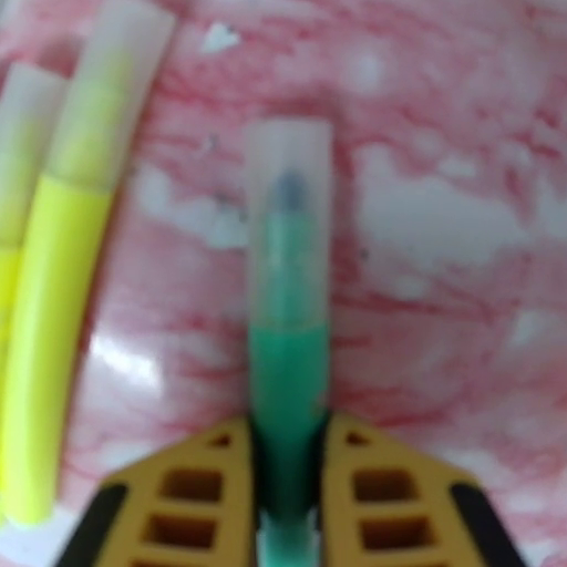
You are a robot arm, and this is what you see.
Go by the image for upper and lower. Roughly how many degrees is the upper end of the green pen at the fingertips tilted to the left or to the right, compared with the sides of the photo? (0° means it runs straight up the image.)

0°

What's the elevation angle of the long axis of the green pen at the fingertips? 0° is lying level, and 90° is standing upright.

4°

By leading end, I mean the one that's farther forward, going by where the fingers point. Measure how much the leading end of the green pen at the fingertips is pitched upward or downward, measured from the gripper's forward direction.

Up by 65°

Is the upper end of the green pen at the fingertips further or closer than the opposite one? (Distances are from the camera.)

Closer

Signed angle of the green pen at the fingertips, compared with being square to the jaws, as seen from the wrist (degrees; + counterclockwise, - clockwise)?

-1

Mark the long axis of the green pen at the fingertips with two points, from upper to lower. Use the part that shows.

(x=290, y=119) and (x=289, y=566)

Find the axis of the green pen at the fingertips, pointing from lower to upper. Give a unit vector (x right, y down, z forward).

[0.00, -0.98, -0.18]

